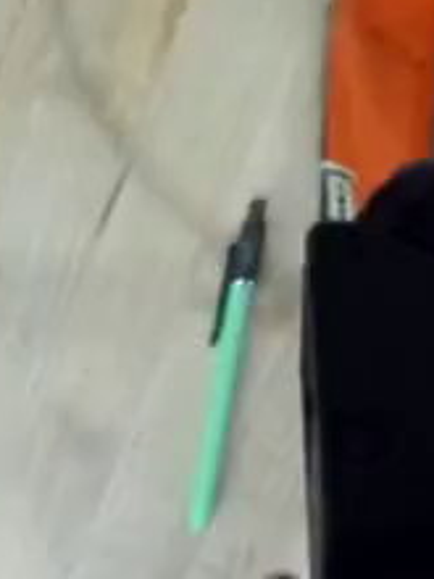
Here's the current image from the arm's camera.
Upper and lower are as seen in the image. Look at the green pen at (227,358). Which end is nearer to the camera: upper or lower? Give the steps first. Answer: Ends: upper (252,197); lower (200,533)
Axis, lower to upper (right, down, forward): (0.14, -0.93, -0.34)
Result: upper
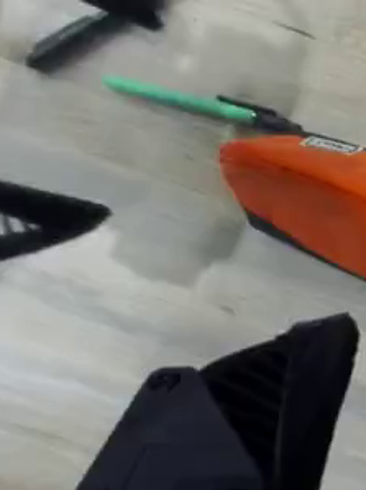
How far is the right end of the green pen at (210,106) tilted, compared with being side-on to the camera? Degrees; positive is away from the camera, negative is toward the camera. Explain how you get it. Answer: Ends: right (305,128); left (102,81)
Axis, left to right (right, down, forward): (0.86, 0.21, -0.46)
Result: -28
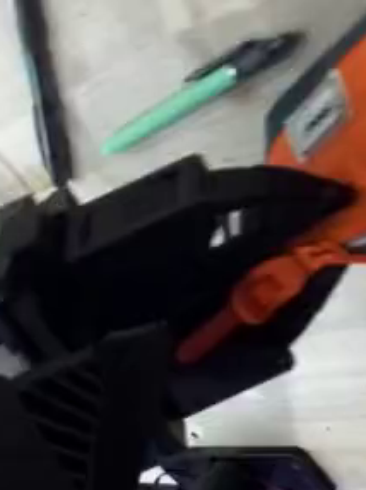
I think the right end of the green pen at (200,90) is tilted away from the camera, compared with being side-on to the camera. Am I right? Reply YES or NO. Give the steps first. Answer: Ends: right (299,27); left (102,152)
Axis, left to right (right, down, forward): (0.61, -0.25, -0.76)
Result: NO
